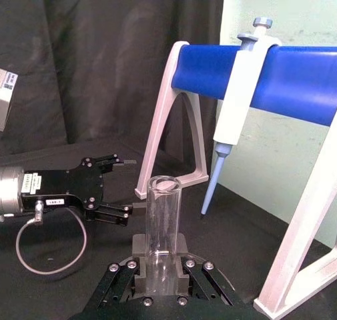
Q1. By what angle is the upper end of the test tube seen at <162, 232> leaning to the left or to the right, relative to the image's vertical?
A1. Right by 2 degrees.

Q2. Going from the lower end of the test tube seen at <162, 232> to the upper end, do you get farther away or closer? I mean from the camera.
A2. Closer.

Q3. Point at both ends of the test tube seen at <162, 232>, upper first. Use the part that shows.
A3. <164, 175> and <160, 295>

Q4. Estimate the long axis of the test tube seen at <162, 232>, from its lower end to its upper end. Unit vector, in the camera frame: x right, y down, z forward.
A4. x=0.04, y=-0.95, z=-0.31

